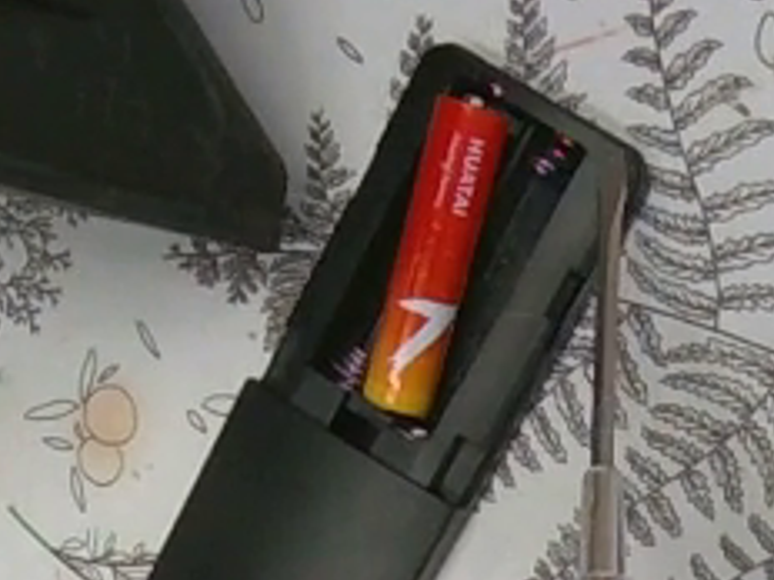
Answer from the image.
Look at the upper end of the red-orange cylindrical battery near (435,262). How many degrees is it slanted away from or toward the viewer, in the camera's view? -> 8 deg away from the viewer
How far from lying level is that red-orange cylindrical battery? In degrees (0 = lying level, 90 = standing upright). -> 2 deg
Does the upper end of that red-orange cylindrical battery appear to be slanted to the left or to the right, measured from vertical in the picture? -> to the right
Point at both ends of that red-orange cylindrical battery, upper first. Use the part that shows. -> (480,101) and (393,413)
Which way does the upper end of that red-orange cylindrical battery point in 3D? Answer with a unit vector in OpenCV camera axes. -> x=0.30, y=-0.95, z=0.11
